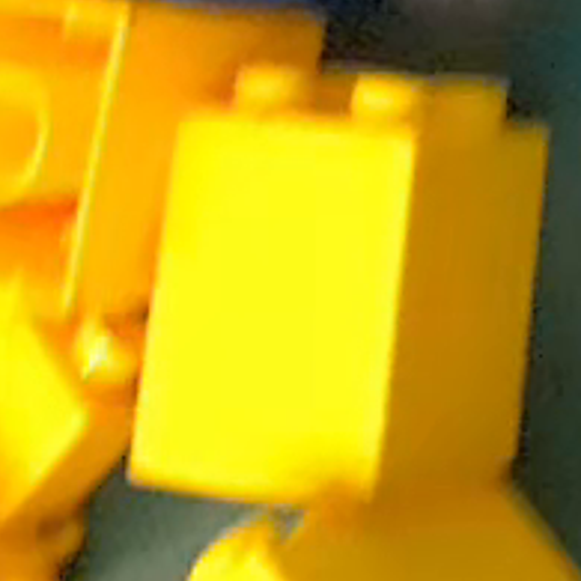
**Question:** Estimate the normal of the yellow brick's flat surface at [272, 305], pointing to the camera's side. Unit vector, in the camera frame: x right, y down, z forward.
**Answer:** x=-0.54, y=0.05, z=-0.84

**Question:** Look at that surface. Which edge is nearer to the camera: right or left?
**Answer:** the right edge

